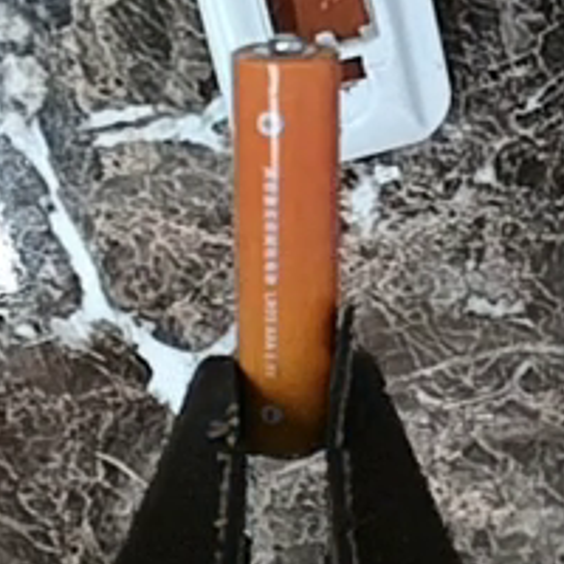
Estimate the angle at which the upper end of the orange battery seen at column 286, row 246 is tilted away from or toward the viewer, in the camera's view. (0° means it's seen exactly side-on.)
21 deg toward
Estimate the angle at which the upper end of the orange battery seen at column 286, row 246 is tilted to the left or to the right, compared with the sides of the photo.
0 deg
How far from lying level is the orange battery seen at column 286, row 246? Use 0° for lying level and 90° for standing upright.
6 deg
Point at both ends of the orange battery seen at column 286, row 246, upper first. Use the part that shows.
column 285, row 38 and column 288, row 455
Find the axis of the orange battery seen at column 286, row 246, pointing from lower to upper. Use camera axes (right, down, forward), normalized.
[-0.01, -0.93, -0.38]
